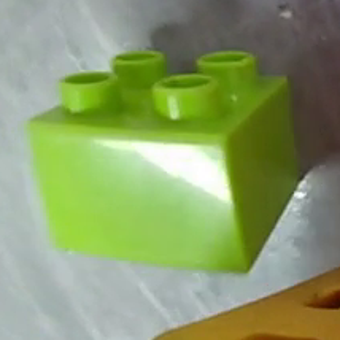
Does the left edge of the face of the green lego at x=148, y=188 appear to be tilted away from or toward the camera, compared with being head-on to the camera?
Away.
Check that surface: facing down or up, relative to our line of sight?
Down.
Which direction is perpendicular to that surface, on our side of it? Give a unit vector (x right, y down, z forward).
(-0.40, 0.38, -0.83)
